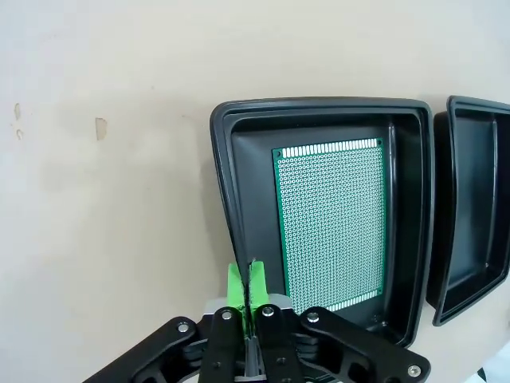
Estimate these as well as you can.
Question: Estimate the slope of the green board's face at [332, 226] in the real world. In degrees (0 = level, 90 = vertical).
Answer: 2 degrees

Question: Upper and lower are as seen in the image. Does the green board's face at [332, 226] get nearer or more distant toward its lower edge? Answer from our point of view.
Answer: more distant

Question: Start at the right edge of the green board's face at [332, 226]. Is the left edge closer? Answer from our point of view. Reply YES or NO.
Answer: YES

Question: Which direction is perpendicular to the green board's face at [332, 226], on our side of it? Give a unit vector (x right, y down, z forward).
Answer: (0.25, 0.15, -0.96)

